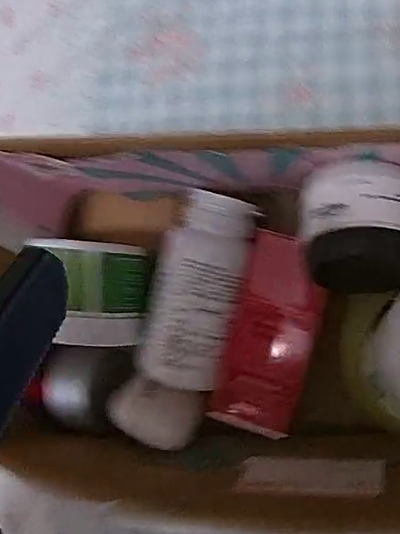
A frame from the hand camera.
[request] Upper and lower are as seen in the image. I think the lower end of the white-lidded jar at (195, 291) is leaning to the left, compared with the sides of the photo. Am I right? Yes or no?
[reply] yes
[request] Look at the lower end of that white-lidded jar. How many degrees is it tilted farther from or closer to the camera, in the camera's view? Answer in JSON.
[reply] {"direction": "farther", "degrees": 4}
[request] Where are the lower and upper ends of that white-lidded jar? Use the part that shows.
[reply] (171, 388) and (221, 194)
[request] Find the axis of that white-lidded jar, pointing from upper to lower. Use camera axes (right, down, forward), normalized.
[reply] (-0.26, 0.97, 0.02)
